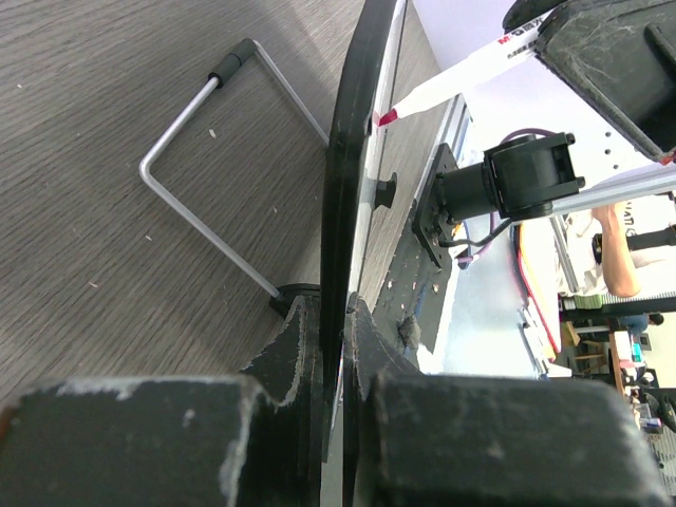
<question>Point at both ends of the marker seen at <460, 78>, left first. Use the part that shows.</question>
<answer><377, 124> and <558, 23></answer>
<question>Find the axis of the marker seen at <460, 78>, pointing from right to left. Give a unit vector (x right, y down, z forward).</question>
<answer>x=-0.88, y=0.46, z=0.15</answer>
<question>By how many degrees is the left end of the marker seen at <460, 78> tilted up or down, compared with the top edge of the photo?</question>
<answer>29 degrees down</answer>
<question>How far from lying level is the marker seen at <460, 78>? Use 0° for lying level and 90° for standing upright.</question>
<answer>61 degrees</answer>
